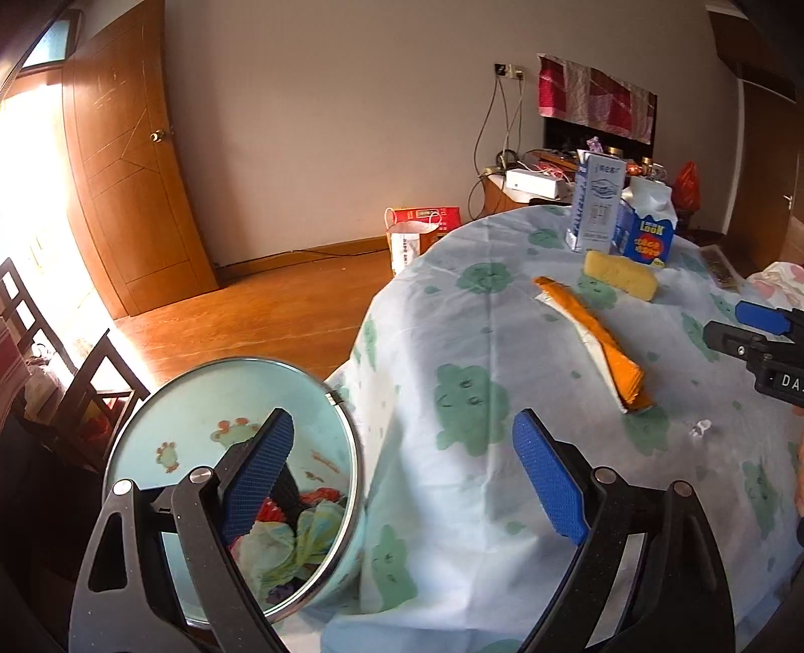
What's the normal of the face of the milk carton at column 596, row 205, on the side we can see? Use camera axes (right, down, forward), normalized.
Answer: [-0.14, 0.63, -0.76]
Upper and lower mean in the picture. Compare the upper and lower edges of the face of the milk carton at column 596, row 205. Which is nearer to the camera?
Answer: Upper.
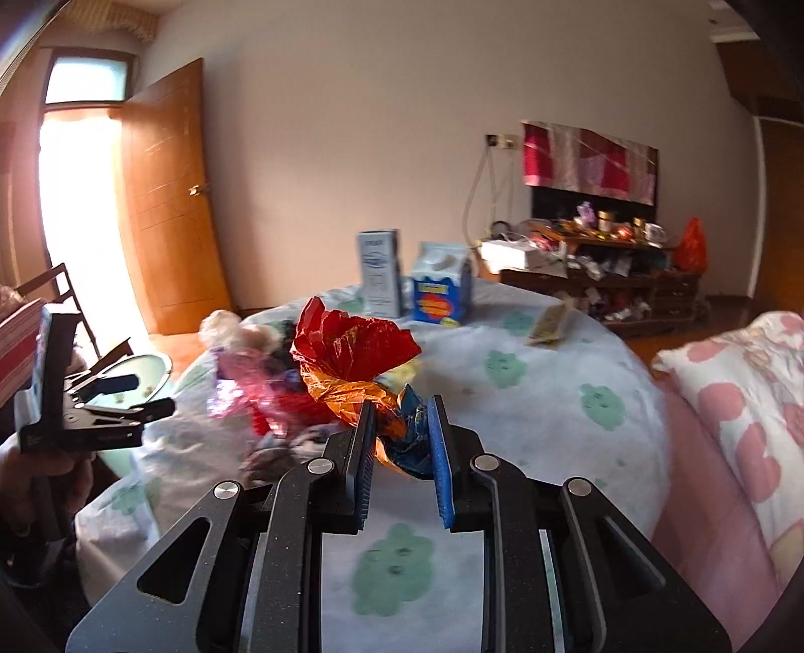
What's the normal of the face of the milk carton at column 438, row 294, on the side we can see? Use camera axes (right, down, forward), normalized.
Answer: [-0.45, 0.39, -0.80]
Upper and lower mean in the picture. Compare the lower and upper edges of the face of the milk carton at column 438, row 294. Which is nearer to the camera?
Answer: Upper.
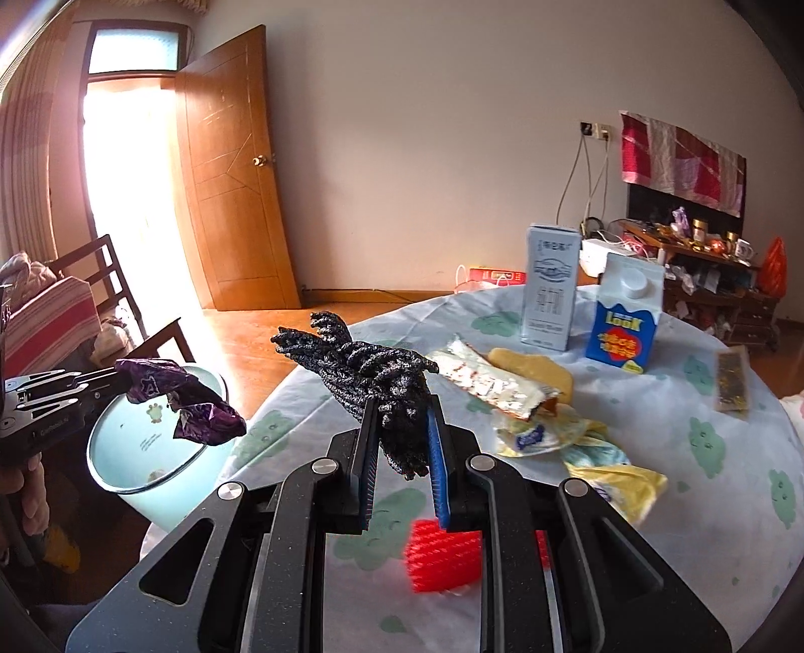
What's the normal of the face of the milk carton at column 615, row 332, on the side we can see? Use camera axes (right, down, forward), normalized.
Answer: [-0.61, 0.39, -0.69]
